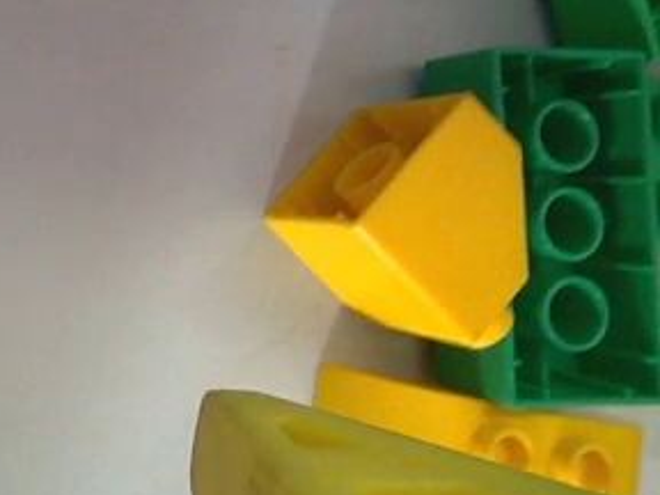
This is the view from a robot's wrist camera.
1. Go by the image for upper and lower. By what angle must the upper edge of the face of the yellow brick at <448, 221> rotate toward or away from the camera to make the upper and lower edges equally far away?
turn it 1 deg away from the camera
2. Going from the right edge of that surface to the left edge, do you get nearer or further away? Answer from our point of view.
nearer
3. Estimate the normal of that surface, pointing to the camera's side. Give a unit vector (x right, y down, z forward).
[0.51, 0.05, -0.86]
